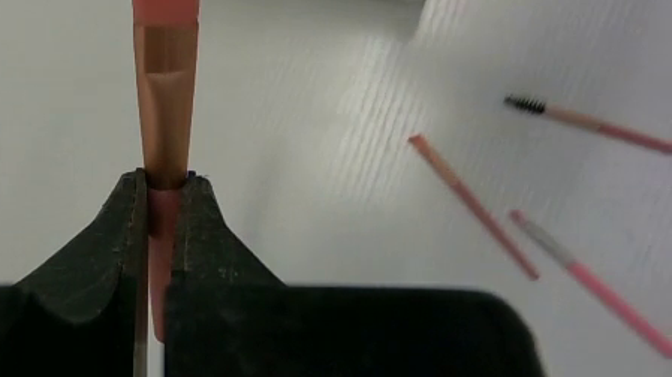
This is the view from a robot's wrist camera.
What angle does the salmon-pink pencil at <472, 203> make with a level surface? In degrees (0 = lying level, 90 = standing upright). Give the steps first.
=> Ends: upper <413, 134>; lower <537, 278>
Axis, lower to upper (right, down, forward): [-0.61, -0.79, 0.04]
Up: [-0.02, -0.04, -1.00]
Result: 0°
